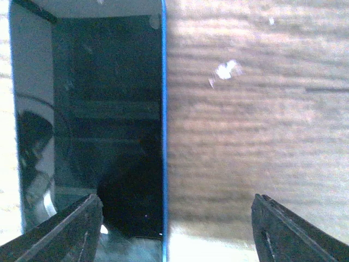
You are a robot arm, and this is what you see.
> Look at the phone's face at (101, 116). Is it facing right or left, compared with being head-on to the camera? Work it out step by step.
Normal (right, down, forward): x=-0.08, y=0.08, z=-0.99
Result: left
